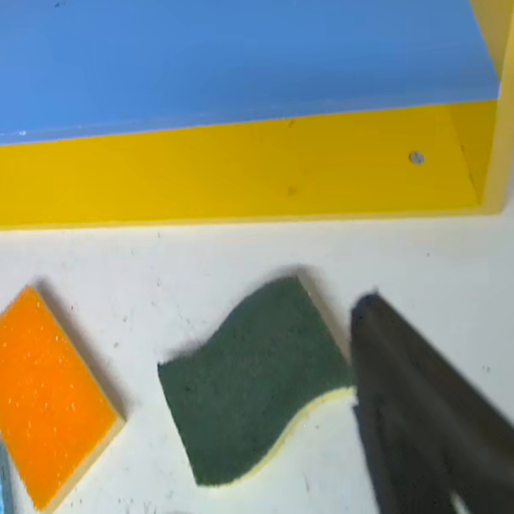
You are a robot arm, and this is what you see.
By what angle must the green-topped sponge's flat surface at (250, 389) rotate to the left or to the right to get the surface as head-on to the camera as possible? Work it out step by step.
Normal (right, down, forward): [-0.17, -0.32, -0.93]
Result: turn it 10° right

